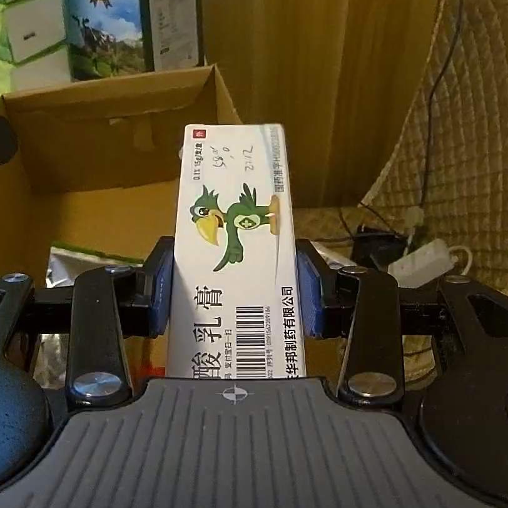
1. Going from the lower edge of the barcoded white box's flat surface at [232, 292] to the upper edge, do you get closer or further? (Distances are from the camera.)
Further
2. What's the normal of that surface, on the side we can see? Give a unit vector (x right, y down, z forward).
(0.03, -0.43, -0.90)
